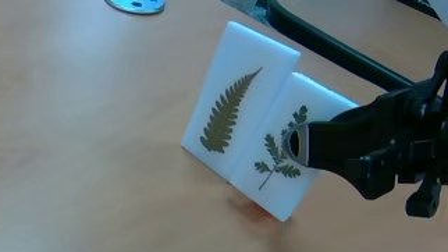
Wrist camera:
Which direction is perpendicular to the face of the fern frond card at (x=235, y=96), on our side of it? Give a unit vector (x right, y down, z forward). [-0.50, 0.06, -0.86]
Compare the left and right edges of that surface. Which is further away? Left
